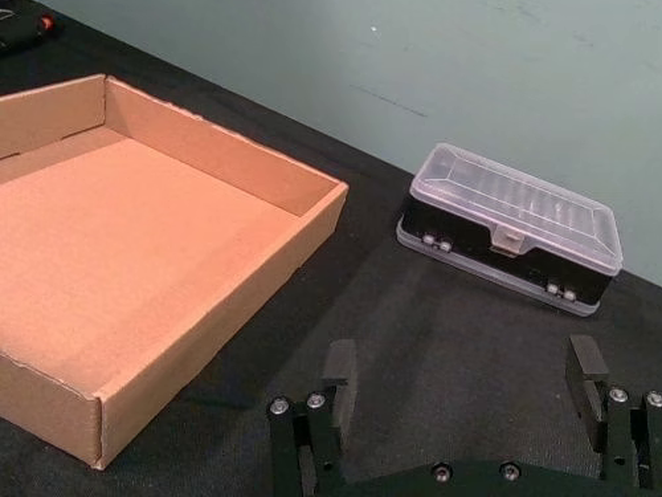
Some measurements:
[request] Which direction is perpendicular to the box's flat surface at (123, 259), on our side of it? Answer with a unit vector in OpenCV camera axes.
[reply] (0.22, -0.77, -0.60)
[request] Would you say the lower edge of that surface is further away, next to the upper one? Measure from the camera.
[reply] No
